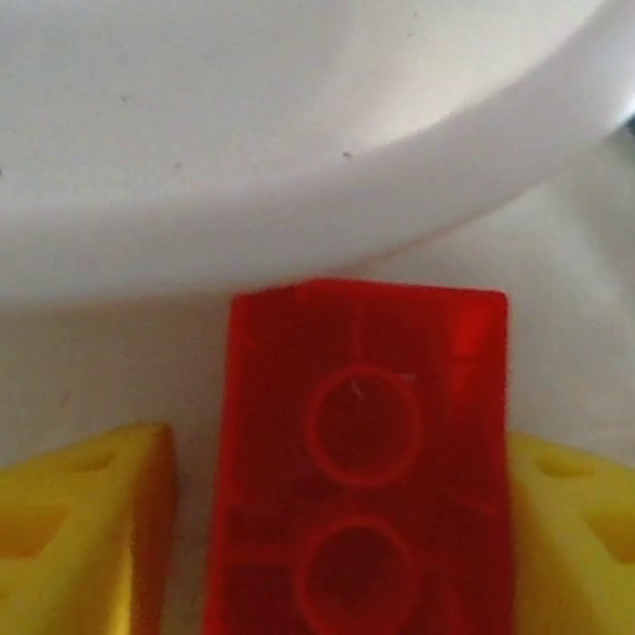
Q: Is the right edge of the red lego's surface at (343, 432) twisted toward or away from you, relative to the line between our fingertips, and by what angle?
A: 5 degrees away.
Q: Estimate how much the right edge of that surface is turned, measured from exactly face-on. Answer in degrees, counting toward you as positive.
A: -7
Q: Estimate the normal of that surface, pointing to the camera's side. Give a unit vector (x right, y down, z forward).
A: [0.08, -0.08, -0.99]
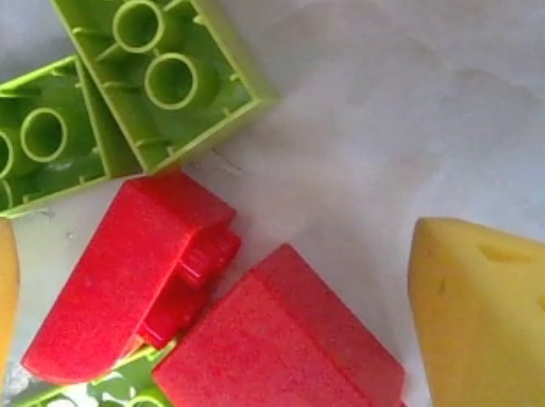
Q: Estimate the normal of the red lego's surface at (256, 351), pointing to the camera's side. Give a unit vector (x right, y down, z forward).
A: [-0.23, 0.12, -0.97]
